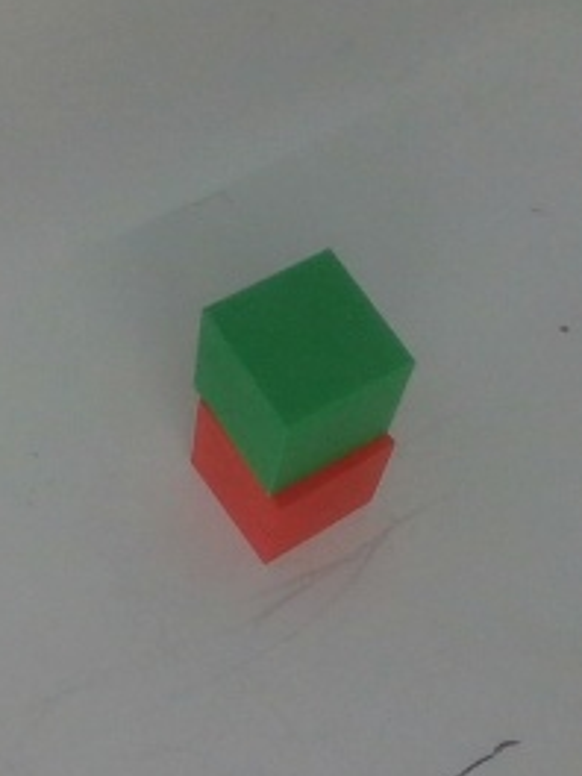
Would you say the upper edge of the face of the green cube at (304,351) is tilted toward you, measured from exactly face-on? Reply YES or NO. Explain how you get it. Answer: Normal (right, down, forward): [0.08, -0.43, -0.90]
Result: NO
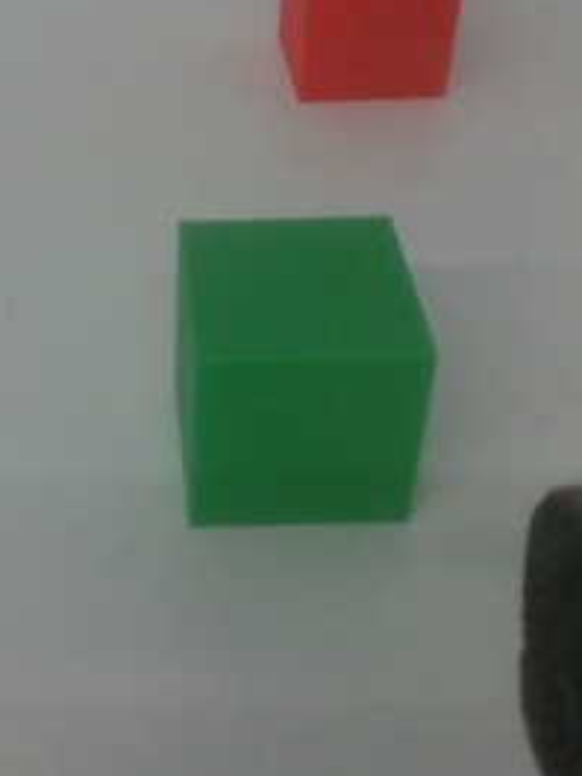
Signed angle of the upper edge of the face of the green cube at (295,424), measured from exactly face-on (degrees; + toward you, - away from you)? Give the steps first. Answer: Normal (right, down, forward): [0.13, 0.71, -0.69]
Result: 47
